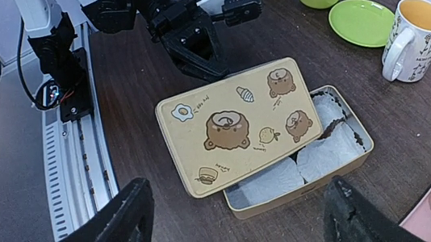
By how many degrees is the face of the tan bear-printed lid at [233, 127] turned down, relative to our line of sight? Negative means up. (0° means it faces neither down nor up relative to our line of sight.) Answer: 1
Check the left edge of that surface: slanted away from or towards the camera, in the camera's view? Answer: towards the camera
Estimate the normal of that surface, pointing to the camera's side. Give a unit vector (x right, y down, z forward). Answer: x=0.21, y=0.00, z=-0.98
